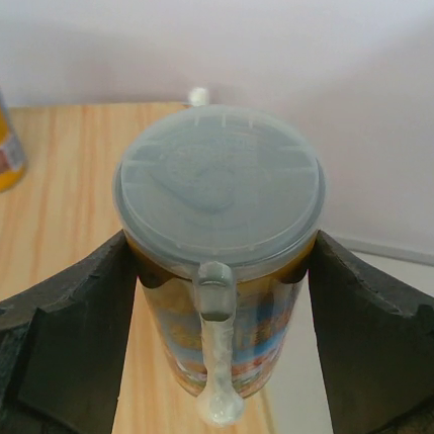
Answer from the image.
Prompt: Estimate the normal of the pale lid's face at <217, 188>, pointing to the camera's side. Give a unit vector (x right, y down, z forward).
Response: (0.00, -0.50, -0.87)

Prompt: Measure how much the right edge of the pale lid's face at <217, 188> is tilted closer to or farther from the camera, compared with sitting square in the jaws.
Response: 1° farther

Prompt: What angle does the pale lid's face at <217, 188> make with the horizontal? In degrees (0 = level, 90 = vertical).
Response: 9°

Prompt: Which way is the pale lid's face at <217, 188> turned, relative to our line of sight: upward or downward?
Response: Up

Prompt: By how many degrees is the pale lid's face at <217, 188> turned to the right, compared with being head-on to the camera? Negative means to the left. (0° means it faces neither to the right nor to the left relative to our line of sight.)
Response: 0

